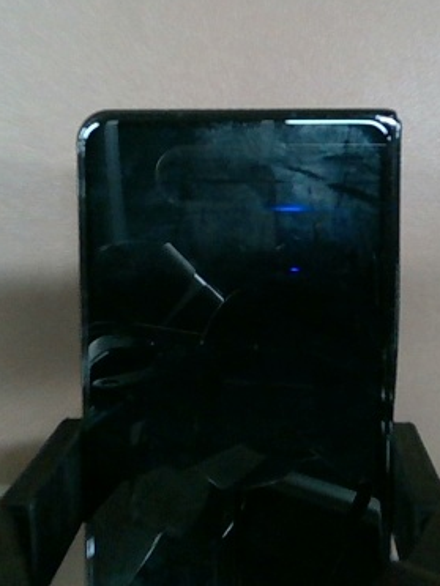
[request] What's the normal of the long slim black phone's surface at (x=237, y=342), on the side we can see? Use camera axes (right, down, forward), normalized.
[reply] x=-0.09, y=0.19, z=-0.98
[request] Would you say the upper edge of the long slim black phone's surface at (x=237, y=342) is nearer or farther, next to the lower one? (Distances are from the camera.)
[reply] Nearer.
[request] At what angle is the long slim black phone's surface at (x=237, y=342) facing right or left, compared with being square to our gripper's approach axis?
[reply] 0 degrees.
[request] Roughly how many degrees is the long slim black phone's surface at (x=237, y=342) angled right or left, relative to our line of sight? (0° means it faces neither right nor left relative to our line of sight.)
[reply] 4 degrees left.
